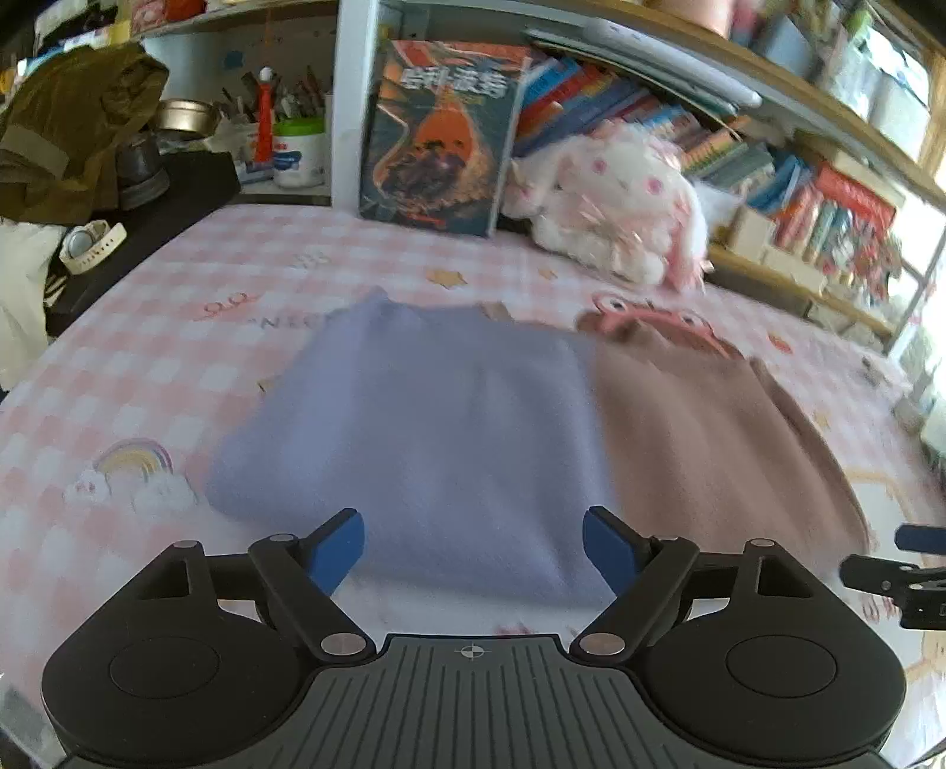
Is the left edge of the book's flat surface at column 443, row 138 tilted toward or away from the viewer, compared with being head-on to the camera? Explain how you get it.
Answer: Normal (right, down, forward): (-0.29, 0.38, -0.88)
Result: away
